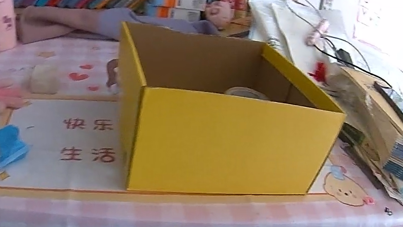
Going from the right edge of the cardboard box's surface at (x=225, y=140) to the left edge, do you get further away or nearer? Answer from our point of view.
nearer
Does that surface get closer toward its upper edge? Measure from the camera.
yes
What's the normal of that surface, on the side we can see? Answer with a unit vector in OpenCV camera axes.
x=0.27, y=0.53, z=-0.80
